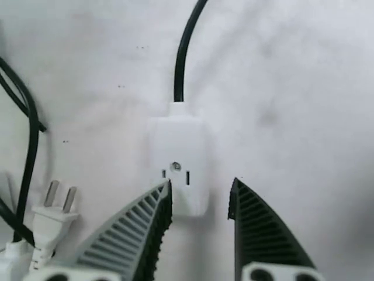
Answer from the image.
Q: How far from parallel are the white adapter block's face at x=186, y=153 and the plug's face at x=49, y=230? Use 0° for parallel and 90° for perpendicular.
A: 3 degrees
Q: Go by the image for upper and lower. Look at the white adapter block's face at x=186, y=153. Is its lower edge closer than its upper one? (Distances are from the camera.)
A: no
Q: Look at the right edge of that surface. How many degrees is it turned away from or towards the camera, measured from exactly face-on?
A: towards by 5 degrees
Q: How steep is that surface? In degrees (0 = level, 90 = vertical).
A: 4 degrees
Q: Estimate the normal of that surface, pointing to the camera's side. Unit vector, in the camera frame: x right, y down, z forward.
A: (-0.07, 0.12, -0.99)
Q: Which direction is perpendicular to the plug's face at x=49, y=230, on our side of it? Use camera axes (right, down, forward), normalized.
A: (-0.10, 0.15, -0.98)
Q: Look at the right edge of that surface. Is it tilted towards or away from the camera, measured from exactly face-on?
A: towards
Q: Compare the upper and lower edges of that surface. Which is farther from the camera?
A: lower
